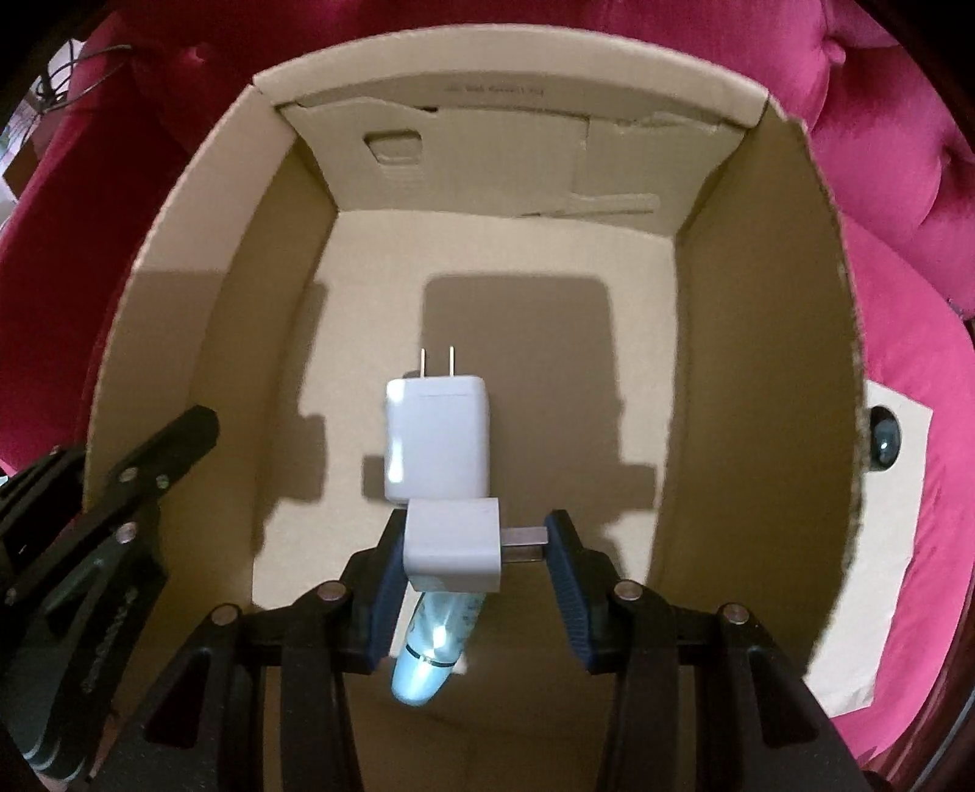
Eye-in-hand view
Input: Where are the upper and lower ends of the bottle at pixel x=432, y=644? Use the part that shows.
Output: x=459, y=583 and x=406, y=704
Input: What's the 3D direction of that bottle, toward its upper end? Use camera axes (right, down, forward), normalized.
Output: [0.36, -0.92, 0.17]
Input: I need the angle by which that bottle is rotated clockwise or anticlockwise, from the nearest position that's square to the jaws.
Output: 23° clockwise
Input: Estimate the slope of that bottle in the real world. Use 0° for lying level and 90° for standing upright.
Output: 0°
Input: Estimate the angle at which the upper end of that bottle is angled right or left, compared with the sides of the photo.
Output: 24° right
